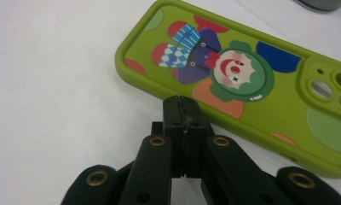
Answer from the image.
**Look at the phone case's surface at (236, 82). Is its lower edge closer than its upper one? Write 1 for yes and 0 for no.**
1

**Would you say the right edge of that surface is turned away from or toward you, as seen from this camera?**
away from me

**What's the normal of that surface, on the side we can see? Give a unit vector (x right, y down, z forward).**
(0.08, -0.39, -0.92)

